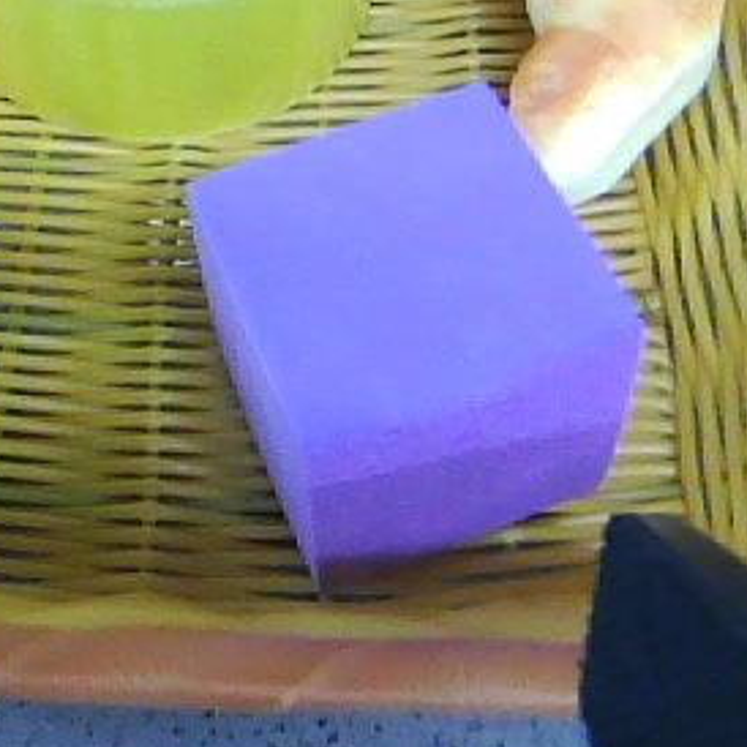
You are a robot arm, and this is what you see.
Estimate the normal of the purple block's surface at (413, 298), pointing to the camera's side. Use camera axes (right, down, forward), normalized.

[0.01, -0.50, -0.87]

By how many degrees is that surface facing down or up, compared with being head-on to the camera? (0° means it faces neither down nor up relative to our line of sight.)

Up by 33°

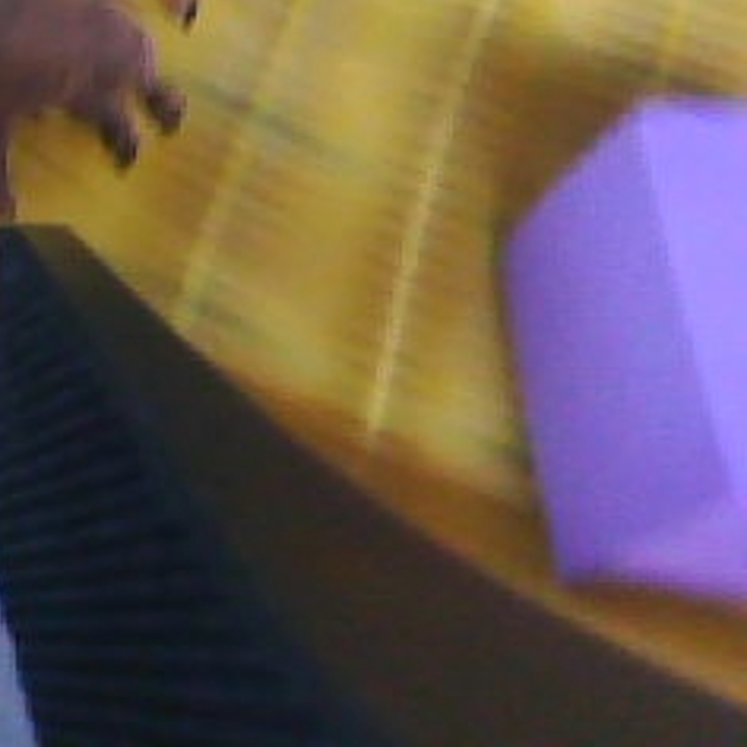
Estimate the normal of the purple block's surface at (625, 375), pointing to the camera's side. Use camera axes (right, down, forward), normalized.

[-0.94, -0.03, -0.33]

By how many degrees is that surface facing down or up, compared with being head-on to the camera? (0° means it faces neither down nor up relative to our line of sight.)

Up by 2°

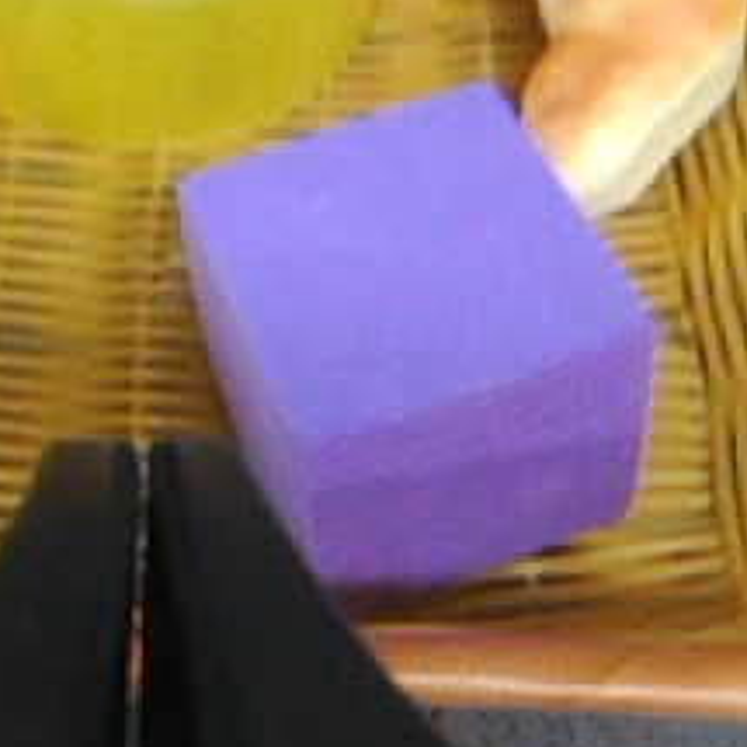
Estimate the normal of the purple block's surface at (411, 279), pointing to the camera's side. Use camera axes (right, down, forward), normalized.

[-0.02, -0.58, -0.82]

